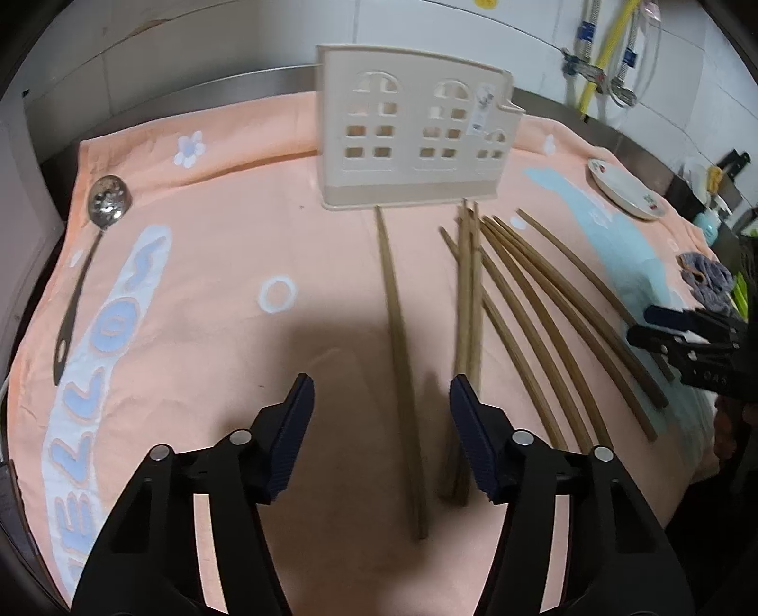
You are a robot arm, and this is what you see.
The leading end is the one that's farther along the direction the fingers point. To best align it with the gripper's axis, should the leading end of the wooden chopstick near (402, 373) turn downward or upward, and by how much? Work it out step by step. Ends: upper (379, 206); lower (422, 539)
Axis, lower to upper (right, down, forward): [-0.08, -0.79, 0.61]
Fingers: [0.00, -0.27, 0.96]
Result: turn it 37 deg downward
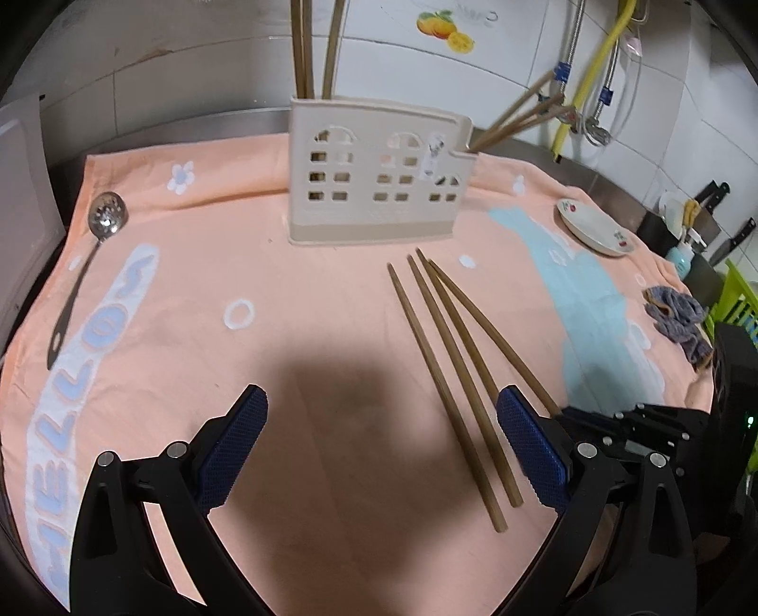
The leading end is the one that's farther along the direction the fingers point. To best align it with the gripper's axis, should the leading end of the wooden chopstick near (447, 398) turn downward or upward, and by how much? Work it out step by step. Ends: upper (387, 264); lower (502, 532)
Axis, lower to upper (right, down, forward): [-0.27, -0.73, 0.63]
Fingers: [0.00, -0.27, 0.96]
Result: turn it 33 deg downward
